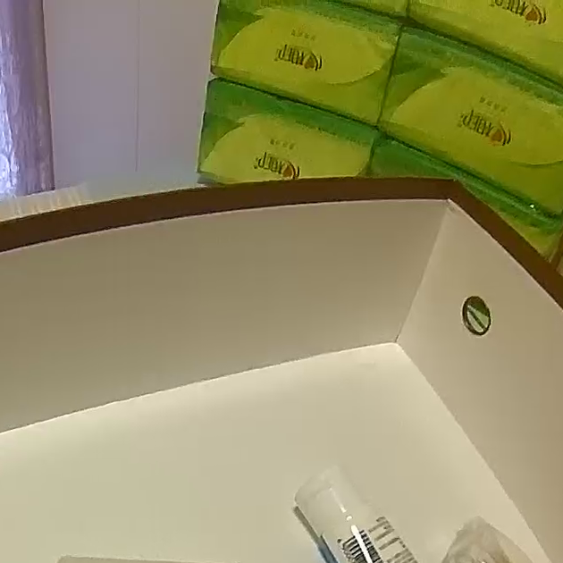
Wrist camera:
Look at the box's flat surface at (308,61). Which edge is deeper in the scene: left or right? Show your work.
Normal (right, down, forward): (-0.42, 0.26, -0.87)
Result: left
